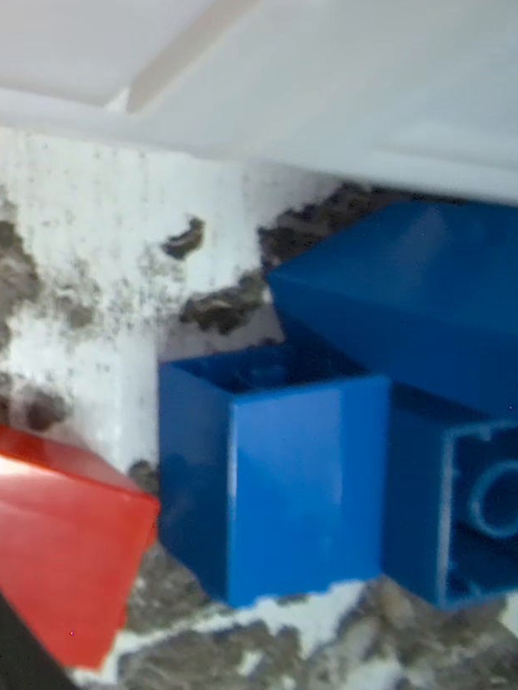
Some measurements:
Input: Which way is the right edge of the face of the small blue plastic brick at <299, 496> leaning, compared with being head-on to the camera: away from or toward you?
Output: Away from me
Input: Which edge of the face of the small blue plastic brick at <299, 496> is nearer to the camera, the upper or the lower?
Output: The upper edge
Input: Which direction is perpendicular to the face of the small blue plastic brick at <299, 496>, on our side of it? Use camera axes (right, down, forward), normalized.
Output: (0.69, 0.29, -0.66)
